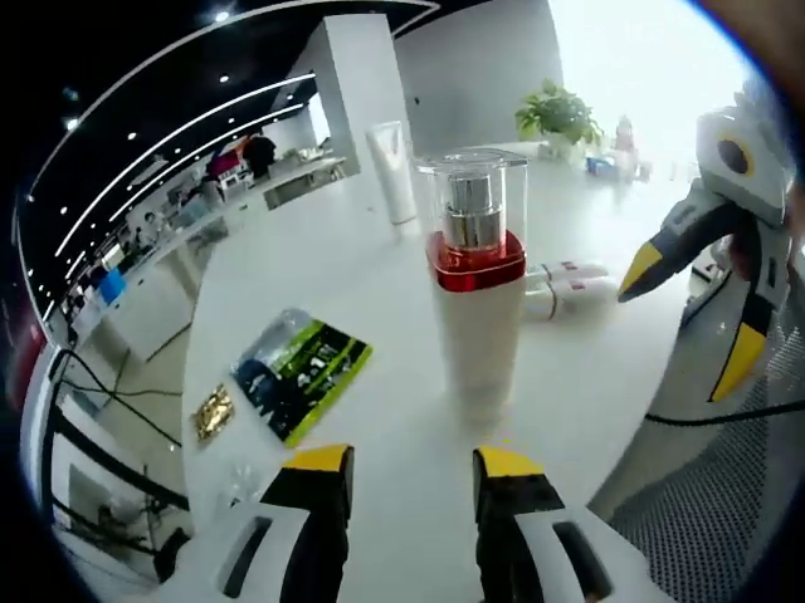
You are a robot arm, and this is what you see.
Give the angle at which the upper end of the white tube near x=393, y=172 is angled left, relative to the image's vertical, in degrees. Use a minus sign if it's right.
14
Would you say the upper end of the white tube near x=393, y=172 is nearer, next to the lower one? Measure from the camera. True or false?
True
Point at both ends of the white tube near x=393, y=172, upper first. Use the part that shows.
x=380, y=124 and x=406, y=222
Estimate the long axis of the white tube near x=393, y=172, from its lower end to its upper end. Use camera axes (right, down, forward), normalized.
x=-0.23, y=-0.78, z=-0.59
